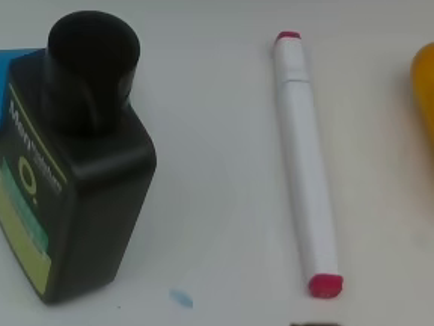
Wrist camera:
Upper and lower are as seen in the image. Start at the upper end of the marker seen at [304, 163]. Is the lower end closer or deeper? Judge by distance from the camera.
Closer

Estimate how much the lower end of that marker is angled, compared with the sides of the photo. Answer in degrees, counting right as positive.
10

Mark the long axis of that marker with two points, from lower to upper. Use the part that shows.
[328, 298] and [281, 32]

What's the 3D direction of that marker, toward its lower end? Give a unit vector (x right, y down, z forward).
[0.08, 0.81, -0.58]

